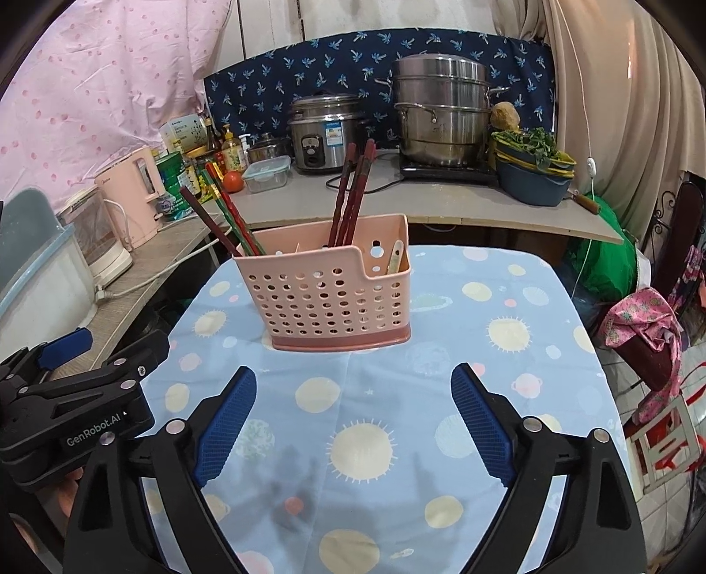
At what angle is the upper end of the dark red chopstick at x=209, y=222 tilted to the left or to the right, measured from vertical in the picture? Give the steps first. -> Ends: upper x=181, y=187; lower x=239, y=258
Result: 39° left
